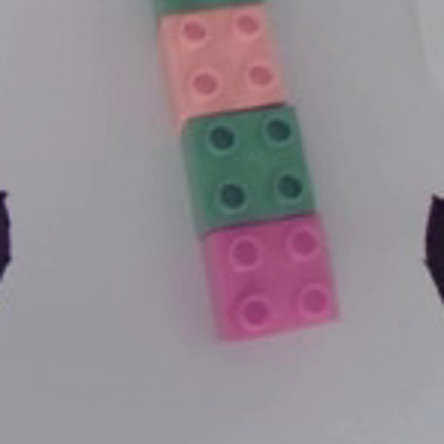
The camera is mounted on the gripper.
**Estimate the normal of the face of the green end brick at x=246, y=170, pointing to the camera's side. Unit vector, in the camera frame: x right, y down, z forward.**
[0.14, -0.13, -0.98]

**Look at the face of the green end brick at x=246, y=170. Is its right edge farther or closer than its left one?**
farther

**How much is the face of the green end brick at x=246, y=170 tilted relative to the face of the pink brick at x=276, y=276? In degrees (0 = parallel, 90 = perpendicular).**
1 degree

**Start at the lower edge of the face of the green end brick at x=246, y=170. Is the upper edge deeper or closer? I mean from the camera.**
deeper

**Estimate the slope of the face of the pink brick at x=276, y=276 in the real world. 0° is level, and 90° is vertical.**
2 degrees

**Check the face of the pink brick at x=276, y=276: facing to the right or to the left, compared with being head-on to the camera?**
to the right

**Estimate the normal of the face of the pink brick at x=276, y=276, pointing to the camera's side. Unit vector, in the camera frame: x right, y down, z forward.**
[0.14, -0.11, -0.98]

